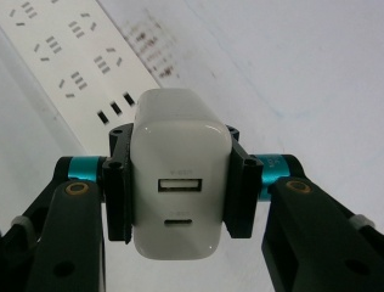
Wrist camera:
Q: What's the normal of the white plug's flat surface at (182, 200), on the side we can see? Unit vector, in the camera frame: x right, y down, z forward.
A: x=0.18, y=0.33, z=-0.93
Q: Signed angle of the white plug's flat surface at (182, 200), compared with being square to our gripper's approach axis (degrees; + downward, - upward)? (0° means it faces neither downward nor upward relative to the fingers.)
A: 1
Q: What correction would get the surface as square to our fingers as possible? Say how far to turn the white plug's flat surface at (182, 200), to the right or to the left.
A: turn it 1 degree left
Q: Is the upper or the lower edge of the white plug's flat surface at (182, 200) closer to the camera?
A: upper
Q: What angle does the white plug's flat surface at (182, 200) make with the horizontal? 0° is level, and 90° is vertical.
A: 24 degrees
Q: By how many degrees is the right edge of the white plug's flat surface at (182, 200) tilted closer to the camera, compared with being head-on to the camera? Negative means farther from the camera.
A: -10
